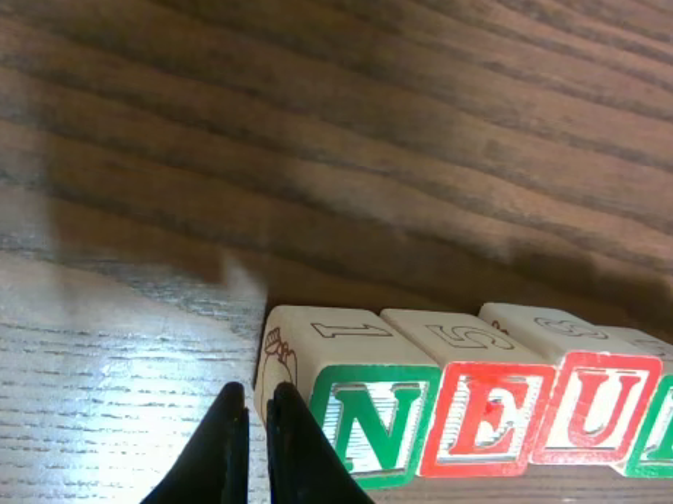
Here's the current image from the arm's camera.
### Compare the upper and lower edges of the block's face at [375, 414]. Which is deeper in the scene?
Lower

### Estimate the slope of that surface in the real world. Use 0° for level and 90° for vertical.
2°

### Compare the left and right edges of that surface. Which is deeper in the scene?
Right

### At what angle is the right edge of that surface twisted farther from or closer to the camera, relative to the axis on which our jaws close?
Farther by 13°

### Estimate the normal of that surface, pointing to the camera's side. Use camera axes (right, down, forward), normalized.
x=0.39, y=0.24, z=-0.89

